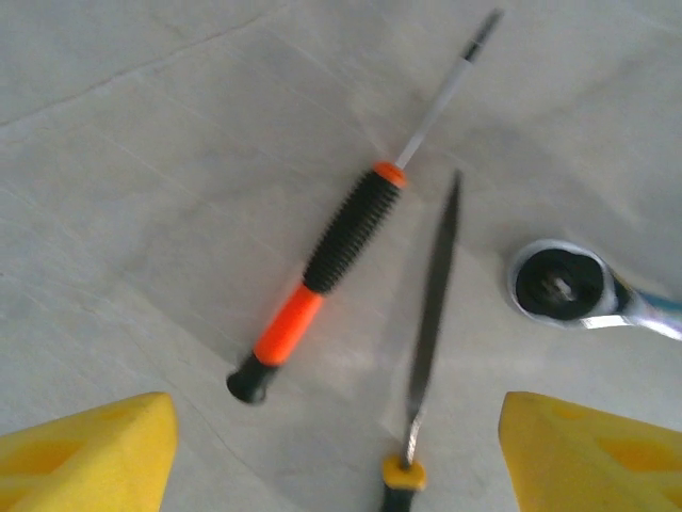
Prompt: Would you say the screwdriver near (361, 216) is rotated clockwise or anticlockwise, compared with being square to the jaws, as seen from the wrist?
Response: Clockwise.

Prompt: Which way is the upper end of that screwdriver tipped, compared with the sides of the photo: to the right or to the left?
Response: Right.

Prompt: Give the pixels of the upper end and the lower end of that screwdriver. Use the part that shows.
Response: (501, 10) and (237, 398)

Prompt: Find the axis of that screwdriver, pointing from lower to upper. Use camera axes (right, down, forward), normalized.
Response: (0.56, -0.81, -0.17)

